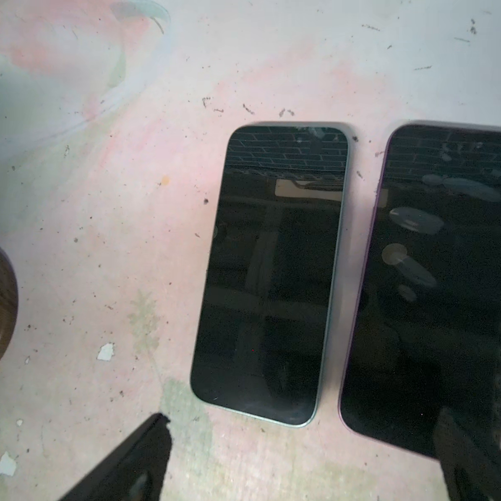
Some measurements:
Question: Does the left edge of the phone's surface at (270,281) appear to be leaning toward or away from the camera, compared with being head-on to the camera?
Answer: away

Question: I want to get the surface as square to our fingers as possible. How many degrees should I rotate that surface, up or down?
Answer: turn it 34 deg down

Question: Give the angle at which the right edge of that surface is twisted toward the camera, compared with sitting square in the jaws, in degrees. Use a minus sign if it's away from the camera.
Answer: 12

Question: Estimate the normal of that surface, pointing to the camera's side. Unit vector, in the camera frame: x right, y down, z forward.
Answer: x=-0.36, y=-0.16, z=-0.92

